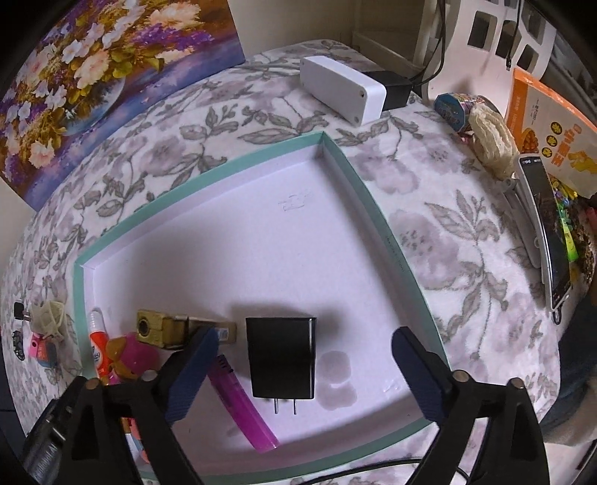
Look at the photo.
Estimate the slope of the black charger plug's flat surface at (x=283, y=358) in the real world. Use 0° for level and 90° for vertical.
4°
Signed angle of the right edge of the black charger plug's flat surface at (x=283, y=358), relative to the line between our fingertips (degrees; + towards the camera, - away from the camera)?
3
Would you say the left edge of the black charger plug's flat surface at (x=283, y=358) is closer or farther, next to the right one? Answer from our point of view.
farther
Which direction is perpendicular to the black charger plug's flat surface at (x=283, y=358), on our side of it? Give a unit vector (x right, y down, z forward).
x=-0.07, y=-0.30, z=-0.95
